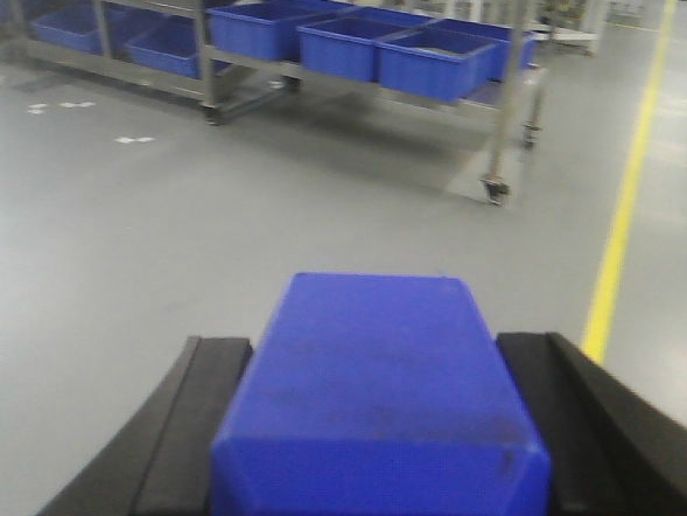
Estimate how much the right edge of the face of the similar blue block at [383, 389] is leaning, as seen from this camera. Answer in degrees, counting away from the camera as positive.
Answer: 4
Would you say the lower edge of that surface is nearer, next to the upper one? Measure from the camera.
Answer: yes
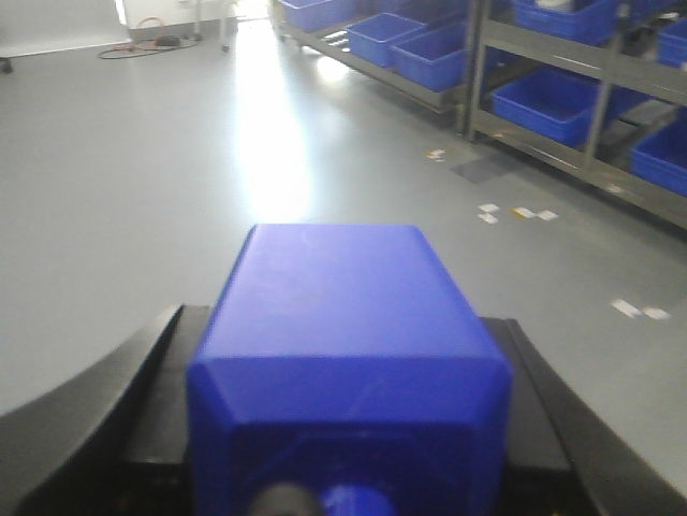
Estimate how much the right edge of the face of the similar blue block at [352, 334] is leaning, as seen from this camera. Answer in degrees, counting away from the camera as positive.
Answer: 4
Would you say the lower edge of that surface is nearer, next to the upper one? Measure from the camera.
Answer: yes
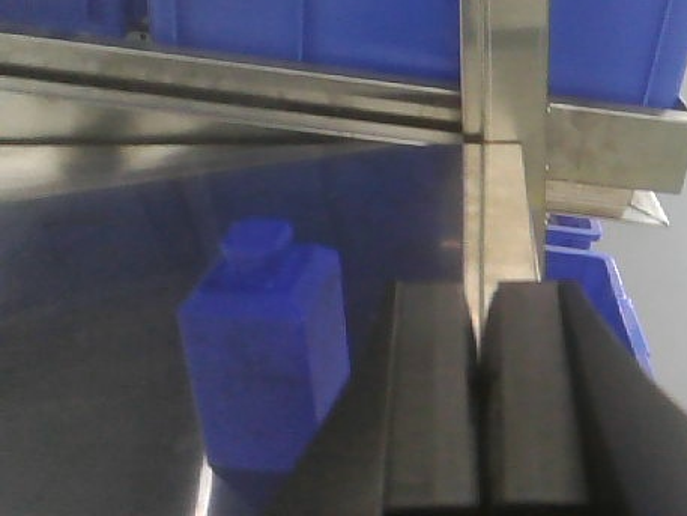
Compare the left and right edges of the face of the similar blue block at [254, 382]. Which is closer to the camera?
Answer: right
